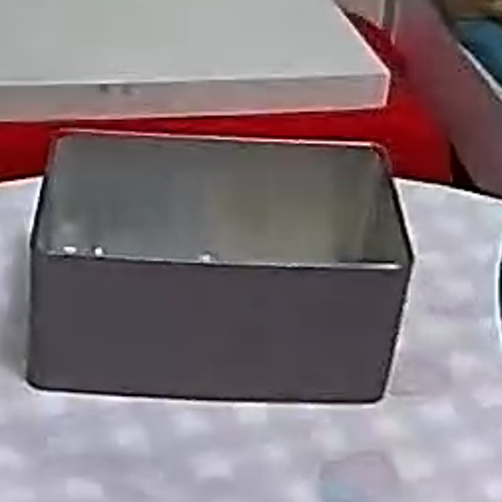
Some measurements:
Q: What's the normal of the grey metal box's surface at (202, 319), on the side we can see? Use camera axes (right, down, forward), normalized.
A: (0.05, 0.56, -0.83)
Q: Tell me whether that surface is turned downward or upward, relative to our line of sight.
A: Downward
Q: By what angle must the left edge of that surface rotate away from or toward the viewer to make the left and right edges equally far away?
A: Turn it away from the viewer by 1 deg
